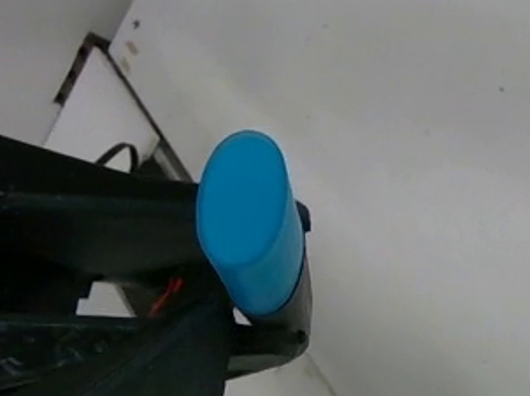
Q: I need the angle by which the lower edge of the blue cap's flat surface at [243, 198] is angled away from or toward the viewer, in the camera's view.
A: toward by 21°
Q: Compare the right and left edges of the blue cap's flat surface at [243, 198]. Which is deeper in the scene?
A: left
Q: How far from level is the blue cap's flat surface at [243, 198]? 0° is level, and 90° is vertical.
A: 38°
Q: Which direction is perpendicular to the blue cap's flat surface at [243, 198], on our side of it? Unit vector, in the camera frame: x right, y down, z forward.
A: [-0.22, -0.36, -0.91]
